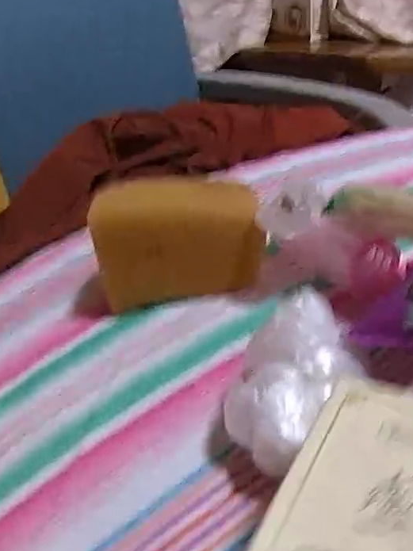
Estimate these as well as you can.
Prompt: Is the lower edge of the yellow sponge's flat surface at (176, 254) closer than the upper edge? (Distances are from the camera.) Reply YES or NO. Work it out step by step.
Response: Normal (right, down, forward): [0.03, 0.46, -0.89]
Result: NO

